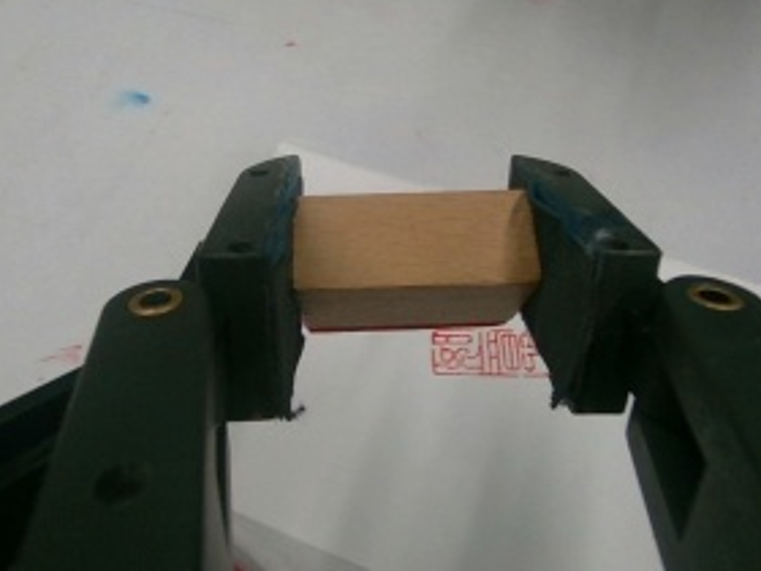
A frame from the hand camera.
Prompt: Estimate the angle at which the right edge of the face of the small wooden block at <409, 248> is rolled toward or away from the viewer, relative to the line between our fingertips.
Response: Away by 4°

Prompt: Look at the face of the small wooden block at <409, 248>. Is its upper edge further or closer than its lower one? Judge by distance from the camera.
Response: Further

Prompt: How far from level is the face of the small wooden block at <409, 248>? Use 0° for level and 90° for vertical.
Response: 6°

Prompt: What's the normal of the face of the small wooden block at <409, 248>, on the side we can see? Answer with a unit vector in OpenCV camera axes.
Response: (0.07, -0.41, -0.91)

